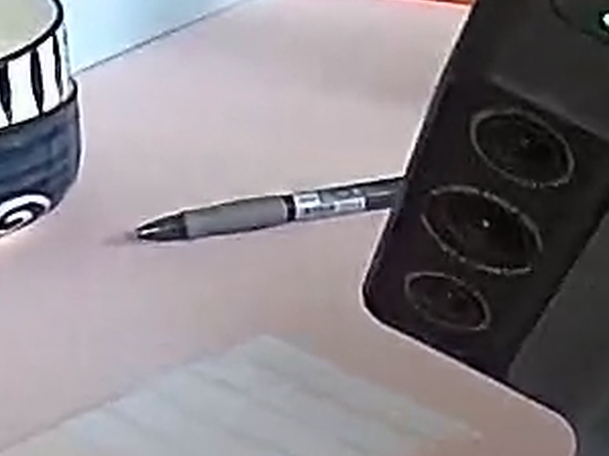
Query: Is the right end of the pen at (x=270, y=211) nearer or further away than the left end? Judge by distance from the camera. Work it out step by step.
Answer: Ends: right (x=407, y=191); left (x=134, y=235)
Axis, left to right (right, down, forward): (0.89, -0.17, 0.41)
Result: further away
